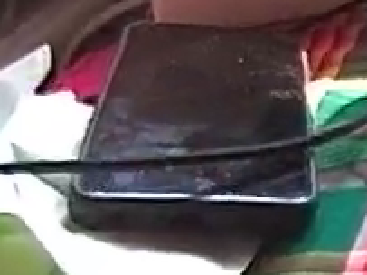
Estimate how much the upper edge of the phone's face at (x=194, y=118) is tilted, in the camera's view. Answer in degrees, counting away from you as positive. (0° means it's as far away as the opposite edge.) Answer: 68
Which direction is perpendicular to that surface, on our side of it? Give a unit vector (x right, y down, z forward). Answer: [0.07, -0.92, -0.39]
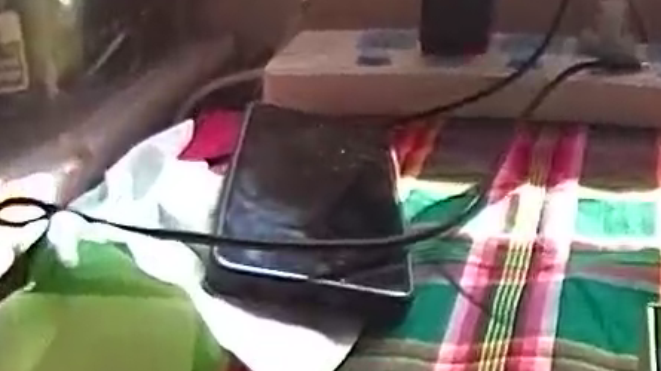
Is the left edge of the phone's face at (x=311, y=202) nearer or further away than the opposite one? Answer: nearer
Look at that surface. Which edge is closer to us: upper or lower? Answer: the lower edge
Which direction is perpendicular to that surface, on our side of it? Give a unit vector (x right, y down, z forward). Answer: [0.26, -0.88, -0.40]
